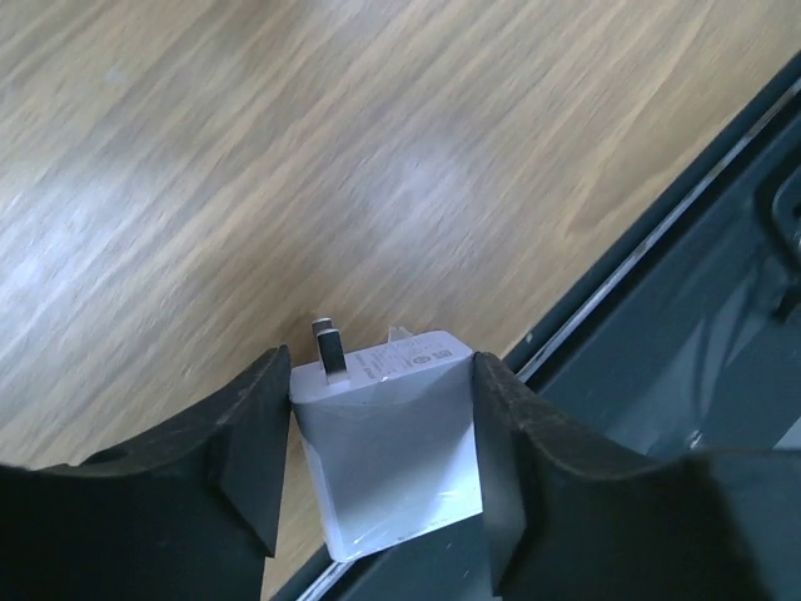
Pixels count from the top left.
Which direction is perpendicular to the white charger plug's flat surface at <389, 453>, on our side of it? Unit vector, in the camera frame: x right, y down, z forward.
(0.28, 0.24, -0.93)

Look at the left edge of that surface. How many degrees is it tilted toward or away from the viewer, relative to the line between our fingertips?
17 degrees toward the viewer.

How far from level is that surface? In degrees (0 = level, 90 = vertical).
3 degrees.

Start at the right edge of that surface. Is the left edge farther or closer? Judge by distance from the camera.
Closer.

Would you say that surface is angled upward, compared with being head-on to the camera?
No.

